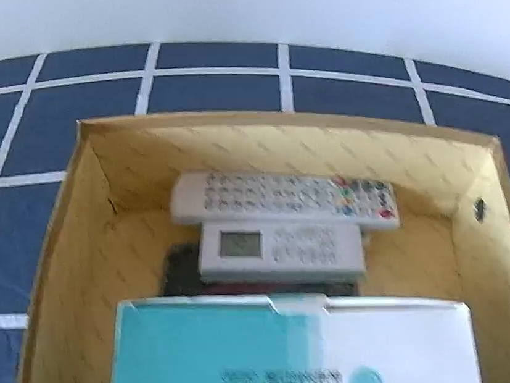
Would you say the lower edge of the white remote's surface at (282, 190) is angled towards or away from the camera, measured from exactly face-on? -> towards
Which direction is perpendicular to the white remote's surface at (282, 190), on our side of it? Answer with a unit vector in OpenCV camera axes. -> (0.05, -0.63, -0.77)
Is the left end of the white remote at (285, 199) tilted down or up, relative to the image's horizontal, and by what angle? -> 1° up
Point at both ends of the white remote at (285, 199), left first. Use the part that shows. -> (171, 199) and (400, 204)
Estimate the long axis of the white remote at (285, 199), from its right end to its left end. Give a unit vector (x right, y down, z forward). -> (-1.00, -0.02, -0.05)
